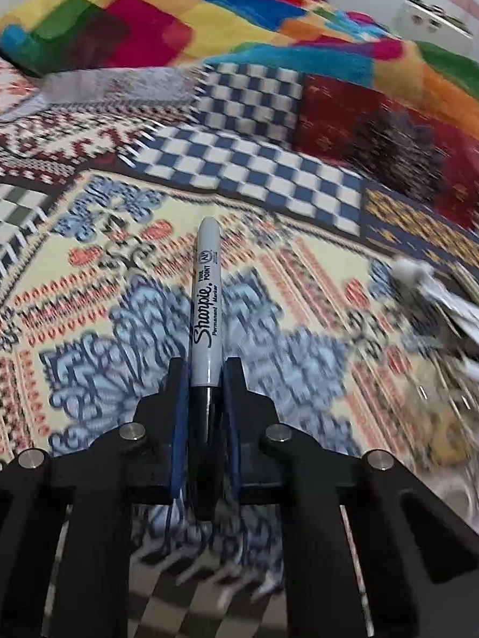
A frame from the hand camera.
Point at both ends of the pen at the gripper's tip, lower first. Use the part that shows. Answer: (202, 520) and (209, 217)
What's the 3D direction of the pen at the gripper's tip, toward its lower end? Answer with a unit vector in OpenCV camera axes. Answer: (0.04, 0.84, -0.54)
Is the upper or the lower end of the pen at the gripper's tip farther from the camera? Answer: Upper.
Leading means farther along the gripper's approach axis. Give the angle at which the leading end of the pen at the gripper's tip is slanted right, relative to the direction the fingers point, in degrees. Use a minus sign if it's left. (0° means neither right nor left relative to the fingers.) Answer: 1
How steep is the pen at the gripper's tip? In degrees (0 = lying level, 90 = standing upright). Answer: 7°.
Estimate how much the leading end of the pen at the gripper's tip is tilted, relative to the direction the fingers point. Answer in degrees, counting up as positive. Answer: 36
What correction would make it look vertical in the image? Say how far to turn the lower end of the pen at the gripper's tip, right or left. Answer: Turn it right by 1°.
